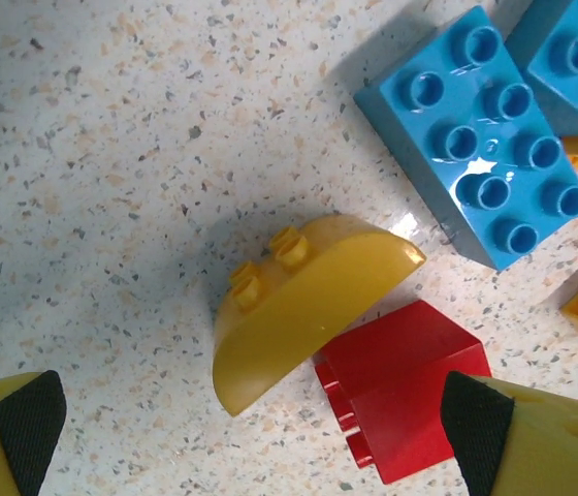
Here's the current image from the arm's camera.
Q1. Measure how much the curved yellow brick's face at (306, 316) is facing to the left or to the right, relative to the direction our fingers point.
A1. Right by 5 degrees

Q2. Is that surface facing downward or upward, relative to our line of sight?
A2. Down

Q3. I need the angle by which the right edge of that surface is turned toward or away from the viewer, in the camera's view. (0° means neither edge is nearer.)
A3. Away by 12 degrees

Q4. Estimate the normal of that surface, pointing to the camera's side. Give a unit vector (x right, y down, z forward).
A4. x=0.16, y=0.21, z=-0.96

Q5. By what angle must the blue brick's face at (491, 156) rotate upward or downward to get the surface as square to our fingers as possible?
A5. Turn it down by 13 degrees

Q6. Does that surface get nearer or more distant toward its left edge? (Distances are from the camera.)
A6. Nearer

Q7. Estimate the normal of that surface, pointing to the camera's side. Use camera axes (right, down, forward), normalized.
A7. x=0.15, y=0.25, z=-0.96

